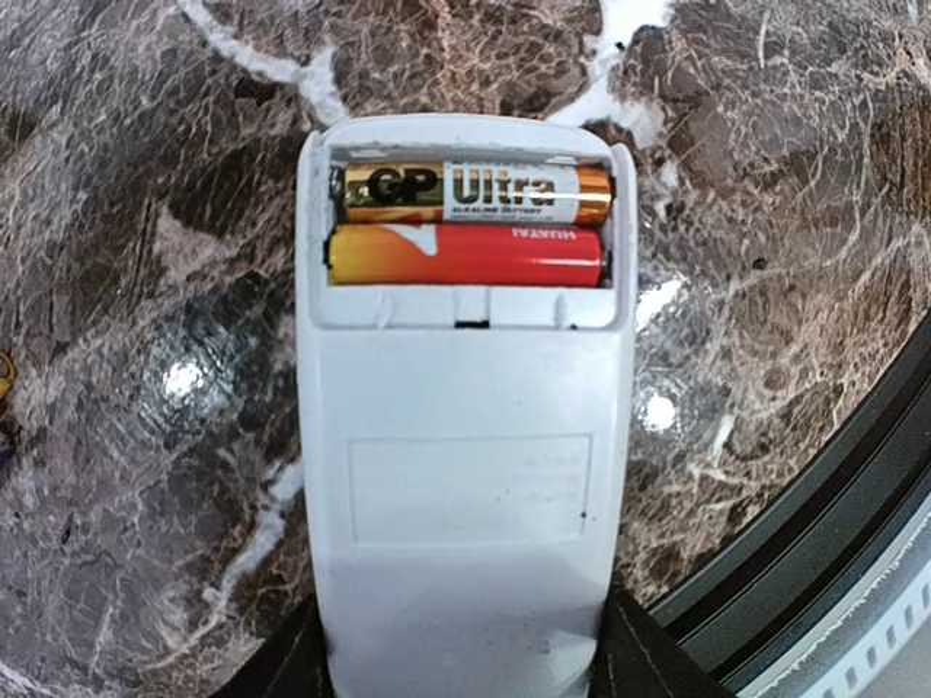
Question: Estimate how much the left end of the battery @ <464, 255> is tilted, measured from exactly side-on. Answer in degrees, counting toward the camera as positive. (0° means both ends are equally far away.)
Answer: 5

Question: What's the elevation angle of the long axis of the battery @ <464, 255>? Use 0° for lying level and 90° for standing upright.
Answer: 1 deg

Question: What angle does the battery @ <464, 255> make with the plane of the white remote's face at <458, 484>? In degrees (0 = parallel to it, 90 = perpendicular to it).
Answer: 1 deg

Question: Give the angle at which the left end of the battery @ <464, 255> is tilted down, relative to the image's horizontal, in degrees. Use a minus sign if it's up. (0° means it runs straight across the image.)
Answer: -2

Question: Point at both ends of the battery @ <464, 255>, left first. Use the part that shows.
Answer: <326, 254> and <603, 261>

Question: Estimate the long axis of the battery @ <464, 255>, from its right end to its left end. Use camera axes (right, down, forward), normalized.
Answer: (-1.00, -0.01, -0.09)

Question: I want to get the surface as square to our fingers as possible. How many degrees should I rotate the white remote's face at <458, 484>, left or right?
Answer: Turn it 6 deg left

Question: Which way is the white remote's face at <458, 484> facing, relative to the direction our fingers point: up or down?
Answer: Up

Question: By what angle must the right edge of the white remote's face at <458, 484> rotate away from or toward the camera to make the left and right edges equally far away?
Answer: Turn it 5 deg toward the camera

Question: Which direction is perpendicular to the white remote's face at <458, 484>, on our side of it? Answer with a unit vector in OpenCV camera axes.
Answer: (0.10, 0.06, -0.99)

